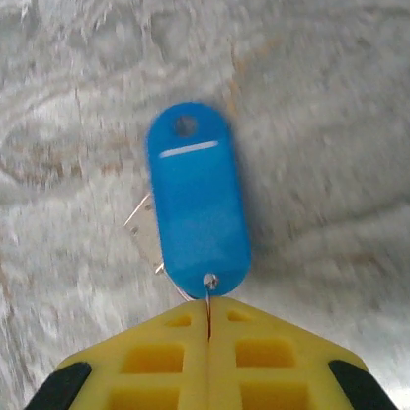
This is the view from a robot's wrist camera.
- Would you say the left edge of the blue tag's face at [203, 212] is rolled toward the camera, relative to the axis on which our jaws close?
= no
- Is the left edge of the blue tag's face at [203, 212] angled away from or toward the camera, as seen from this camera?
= away
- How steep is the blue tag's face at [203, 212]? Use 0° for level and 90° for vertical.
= 18°
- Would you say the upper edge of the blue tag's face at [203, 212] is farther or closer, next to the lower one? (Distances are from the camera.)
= closer
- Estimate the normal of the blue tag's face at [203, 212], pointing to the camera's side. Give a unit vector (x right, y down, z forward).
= x=-0.17, y=0.12, z=-0.98
